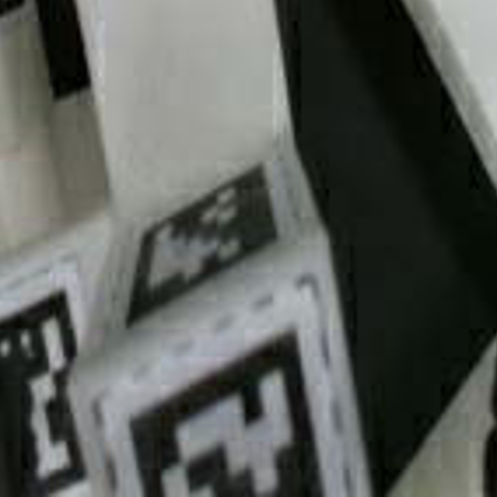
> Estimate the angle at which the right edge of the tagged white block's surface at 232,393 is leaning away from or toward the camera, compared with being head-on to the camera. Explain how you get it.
Normal (right, down, forward): (0.06, 0.32, -0.95)
Result: 2 degrees away.
